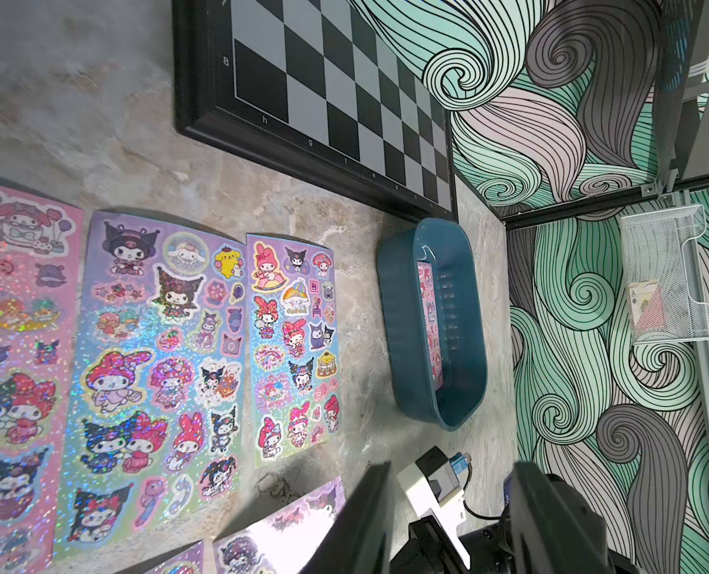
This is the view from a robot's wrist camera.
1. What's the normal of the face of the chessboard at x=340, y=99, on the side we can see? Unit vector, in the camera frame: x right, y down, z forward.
(0.71, -0.11, -0.69)
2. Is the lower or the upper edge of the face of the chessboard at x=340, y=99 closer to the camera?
Lower
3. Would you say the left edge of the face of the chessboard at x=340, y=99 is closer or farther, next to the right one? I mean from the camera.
Closer
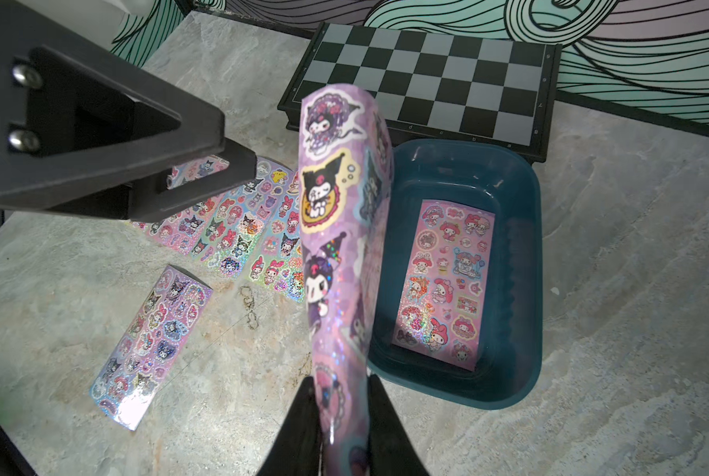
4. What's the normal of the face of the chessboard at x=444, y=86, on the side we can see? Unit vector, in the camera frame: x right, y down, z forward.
(-0.06, -0.33, -0.94)
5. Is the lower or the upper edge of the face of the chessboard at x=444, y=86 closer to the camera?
Lower
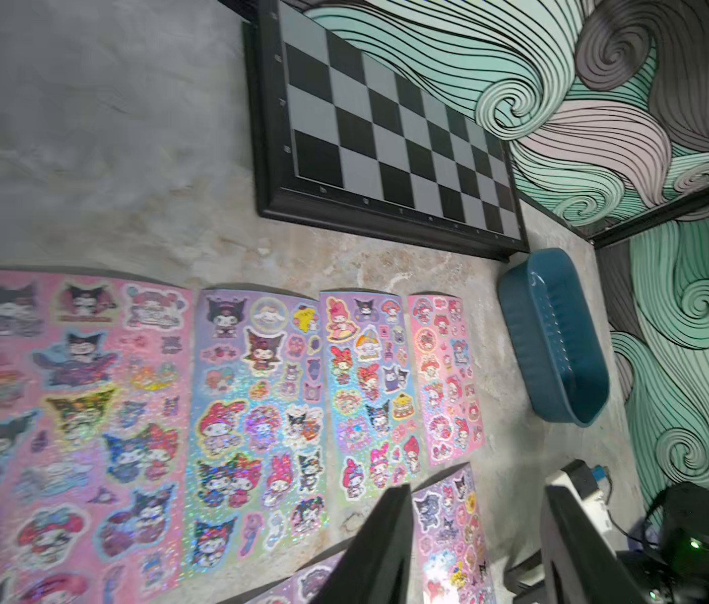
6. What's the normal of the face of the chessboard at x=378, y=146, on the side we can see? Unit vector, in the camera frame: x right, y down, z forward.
(0.47, -0.26, -0.84)
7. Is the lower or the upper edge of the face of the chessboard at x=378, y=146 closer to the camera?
Lower
